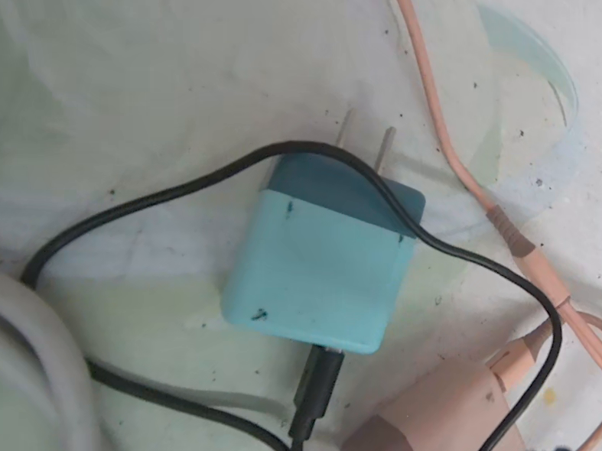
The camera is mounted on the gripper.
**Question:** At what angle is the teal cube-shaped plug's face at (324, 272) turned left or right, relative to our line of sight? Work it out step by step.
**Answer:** Normal (right, down, forward): (0.11, 0.09, -0.99)
Result: right by 9°

